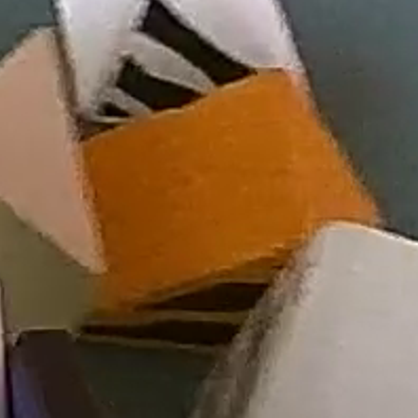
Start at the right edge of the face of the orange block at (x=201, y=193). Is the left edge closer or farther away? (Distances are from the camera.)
Farther away.
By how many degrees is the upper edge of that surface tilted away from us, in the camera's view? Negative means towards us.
31
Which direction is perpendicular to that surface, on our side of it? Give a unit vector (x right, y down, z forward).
[-0.39, -0.46, -0.80]
